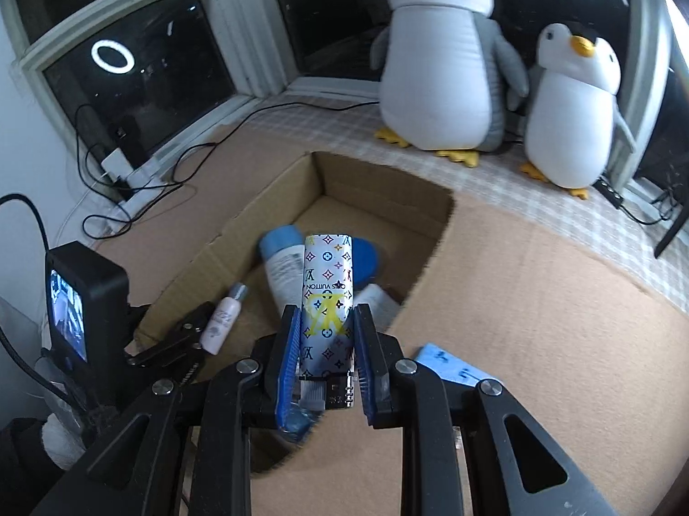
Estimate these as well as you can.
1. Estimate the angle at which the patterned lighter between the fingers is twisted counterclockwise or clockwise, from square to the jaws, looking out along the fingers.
2 degrees CW
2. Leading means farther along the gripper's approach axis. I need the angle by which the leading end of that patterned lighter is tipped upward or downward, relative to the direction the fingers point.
52 degrees up
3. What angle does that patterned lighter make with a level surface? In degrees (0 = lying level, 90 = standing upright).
14 degrees
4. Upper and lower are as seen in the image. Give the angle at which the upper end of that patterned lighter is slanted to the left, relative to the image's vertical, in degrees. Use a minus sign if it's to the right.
-2
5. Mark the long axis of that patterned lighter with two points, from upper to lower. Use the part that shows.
(328,234) and (324,410)
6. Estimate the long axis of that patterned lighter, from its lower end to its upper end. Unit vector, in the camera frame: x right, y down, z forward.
[0.00, -0.94, 0.34]
